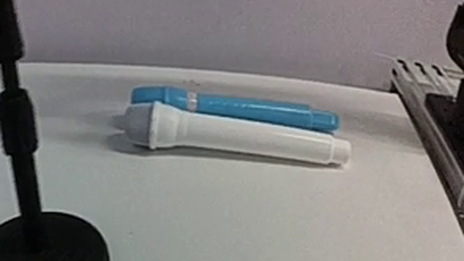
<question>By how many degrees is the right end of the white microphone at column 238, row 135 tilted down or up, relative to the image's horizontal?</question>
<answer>8 degrees down</answer>
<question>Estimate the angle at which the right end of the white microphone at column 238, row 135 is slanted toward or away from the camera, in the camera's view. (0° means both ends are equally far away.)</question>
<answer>5 degrees away from the camera</answer>
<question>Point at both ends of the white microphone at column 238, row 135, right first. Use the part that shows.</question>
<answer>column 350, row 153 and column 126, row 121</answer>
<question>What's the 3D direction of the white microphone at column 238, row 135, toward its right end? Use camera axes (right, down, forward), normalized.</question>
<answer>[0.99, 0.13, 0.07]</answer>
